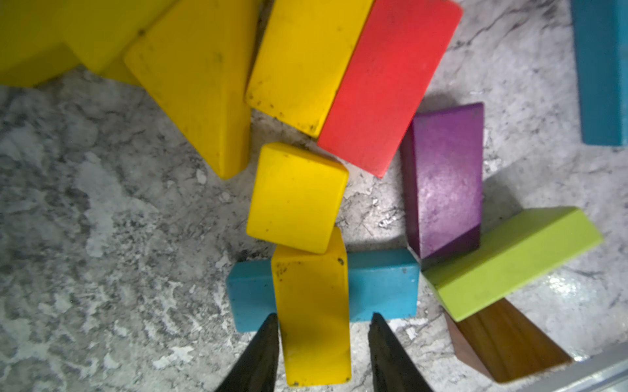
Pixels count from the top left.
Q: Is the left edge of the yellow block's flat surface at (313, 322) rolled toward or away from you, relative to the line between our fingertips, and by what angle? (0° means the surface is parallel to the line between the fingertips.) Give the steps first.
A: Normal (right, down, forward): (0.01, 0.24, -0.97)
Line between the fingertips: (1.00, 0.00, -0.03)
Result: 2° toward
